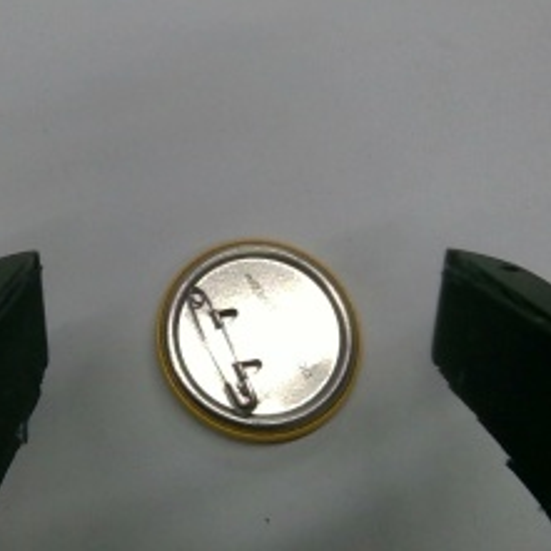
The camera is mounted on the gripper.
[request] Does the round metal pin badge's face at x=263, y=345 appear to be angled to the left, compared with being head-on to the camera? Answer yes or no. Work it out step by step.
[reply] Normal (right, down, forward): (0.19, -0.36, -0.91)
Result: No
